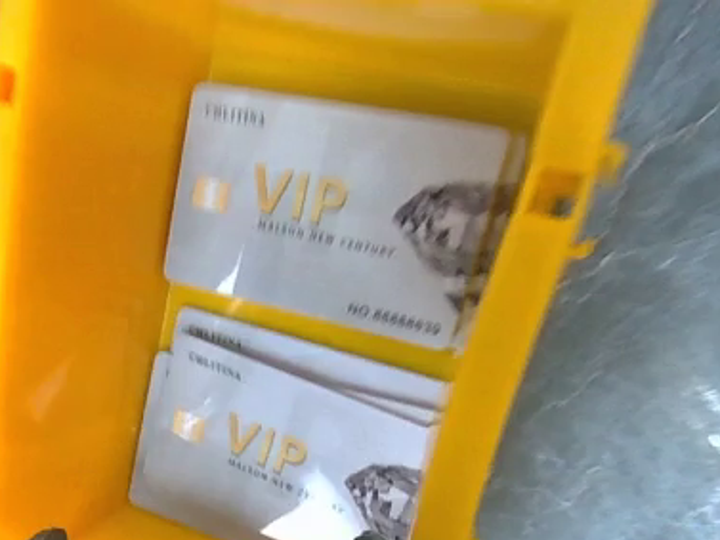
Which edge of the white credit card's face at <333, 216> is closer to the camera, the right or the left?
right
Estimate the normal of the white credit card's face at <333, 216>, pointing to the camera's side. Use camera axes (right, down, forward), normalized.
[-0.24, 0.04, -0.97]
